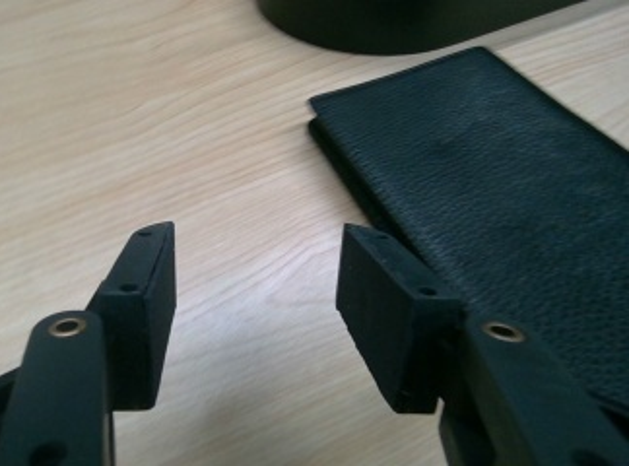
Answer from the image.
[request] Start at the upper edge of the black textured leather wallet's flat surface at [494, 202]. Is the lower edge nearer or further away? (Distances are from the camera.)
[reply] Nearer
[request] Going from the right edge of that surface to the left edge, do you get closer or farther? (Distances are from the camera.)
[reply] Closer
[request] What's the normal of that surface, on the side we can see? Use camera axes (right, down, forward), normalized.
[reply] x=0.12, y=-0.51, z=-0.85
